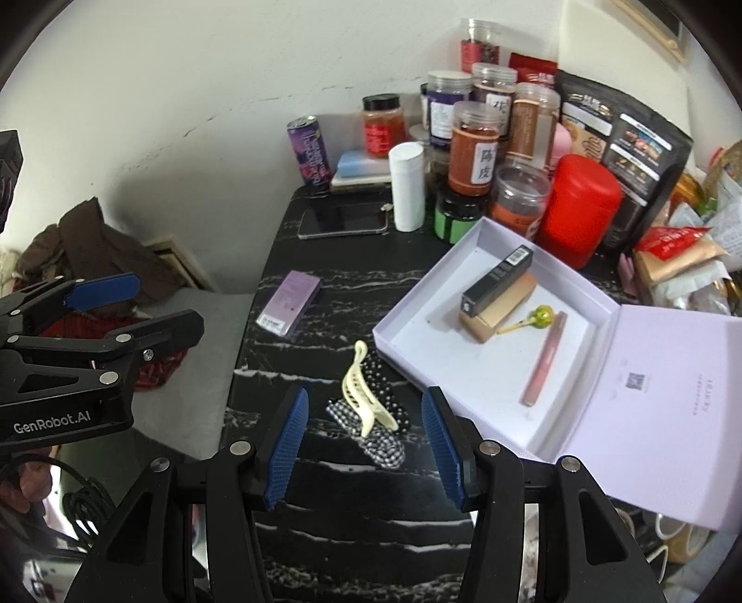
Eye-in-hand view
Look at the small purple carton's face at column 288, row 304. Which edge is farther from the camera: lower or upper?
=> Upper.
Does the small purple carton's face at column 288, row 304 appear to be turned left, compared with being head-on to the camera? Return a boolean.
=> True
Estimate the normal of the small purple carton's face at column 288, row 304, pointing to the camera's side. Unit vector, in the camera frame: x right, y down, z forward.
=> (-0.10, -0.54, -0.84)
